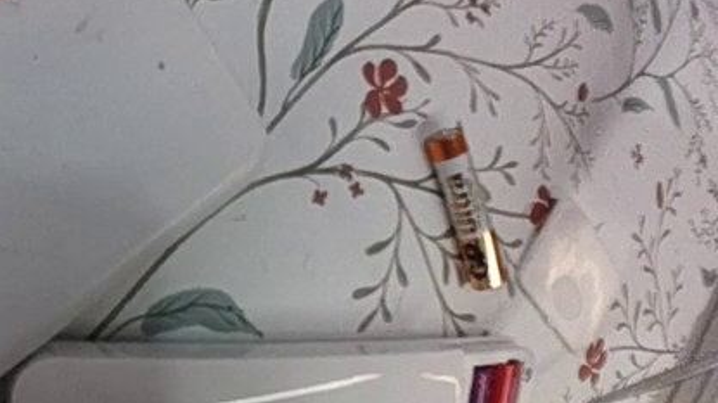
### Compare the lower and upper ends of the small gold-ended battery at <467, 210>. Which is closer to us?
The upper end

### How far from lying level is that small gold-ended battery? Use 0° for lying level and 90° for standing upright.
1 degree

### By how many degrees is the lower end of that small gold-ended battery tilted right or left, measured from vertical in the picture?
16 degrees right

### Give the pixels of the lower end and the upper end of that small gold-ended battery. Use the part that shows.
<489, 290> and <441, 130>

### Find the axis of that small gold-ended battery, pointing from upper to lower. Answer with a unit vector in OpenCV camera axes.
[0.34, 0.91, 0.25]

